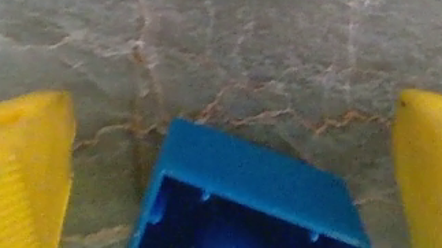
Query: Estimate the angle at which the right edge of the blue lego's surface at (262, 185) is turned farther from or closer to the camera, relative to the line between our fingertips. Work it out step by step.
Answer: Normal (right, down, forward): (0.33, -0.89, -0.33)
Line between the fingertips: (1.00, 0.00, -0.02)
Result: 19° farther from the camera.
